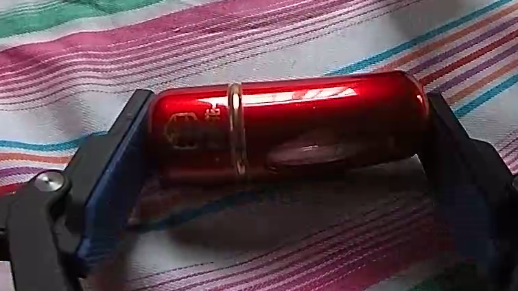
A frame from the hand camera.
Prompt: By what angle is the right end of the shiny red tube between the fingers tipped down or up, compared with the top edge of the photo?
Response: Up by 6 deg.

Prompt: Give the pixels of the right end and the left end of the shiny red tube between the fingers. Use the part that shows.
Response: 428,110 and 149,140

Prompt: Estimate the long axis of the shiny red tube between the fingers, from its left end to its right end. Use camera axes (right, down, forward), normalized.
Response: (1.00, -0.10, -0.01)

